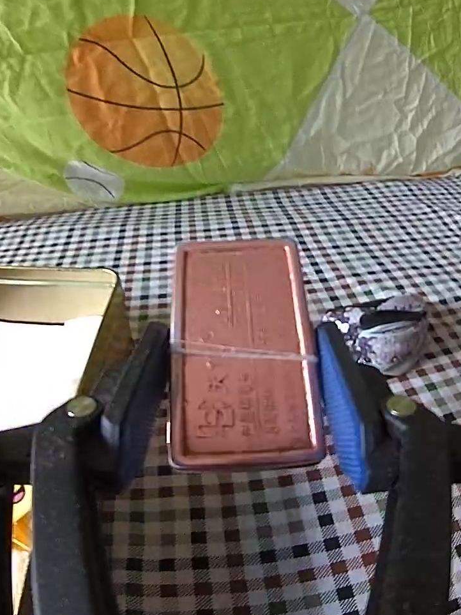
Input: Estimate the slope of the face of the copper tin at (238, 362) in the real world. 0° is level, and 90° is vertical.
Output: 25 degrees.
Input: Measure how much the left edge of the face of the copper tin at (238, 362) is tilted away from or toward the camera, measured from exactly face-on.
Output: 2 degrees toward.
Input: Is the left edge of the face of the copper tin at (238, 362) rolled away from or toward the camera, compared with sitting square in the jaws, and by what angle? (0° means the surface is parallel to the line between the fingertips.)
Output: 2 degrees toward.
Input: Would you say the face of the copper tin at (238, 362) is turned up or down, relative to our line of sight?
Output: Up.
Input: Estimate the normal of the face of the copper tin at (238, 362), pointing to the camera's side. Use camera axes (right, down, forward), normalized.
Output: [0.02, -0.43, -0.90]
